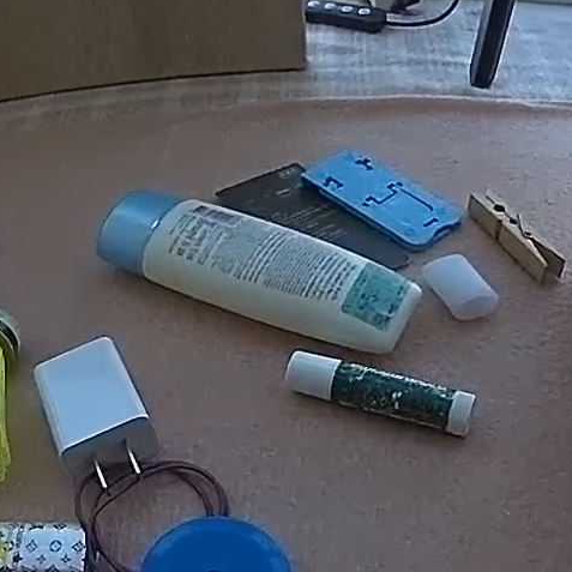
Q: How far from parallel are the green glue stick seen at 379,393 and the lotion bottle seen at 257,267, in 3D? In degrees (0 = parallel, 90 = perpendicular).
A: 7°.
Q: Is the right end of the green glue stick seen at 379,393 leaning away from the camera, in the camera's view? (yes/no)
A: No.
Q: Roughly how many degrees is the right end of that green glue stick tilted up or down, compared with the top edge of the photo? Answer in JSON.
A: {"direction": "down", "degrees": 16}
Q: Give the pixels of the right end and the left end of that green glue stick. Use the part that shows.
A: 471,419 and 286,367
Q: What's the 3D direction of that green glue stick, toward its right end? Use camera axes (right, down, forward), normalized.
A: [0.92, 0.21, -0.34]
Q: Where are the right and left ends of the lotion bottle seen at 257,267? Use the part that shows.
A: 411,325 and 103,213
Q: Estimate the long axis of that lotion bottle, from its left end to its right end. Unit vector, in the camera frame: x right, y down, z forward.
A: [0.87, 0.33, -0.37]
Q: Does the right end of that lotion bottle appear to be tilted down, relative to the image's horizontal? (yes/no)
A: Yes.
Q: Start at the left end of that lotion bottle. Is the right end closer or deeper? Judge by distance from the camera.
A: Closer.
